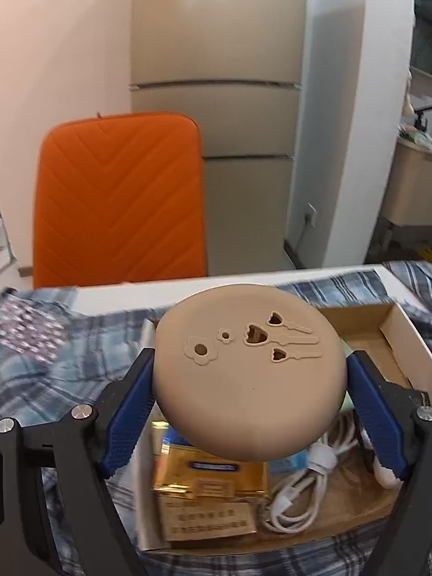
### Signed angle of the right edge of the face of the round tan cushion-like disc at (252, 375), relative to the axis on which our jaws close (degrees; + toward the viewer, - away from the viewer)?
-5

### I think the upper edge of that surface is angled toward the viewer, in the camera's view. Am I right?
No.

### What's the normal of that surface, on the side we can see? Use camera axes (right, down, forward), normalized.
(0.02, -0.69, -0.72)

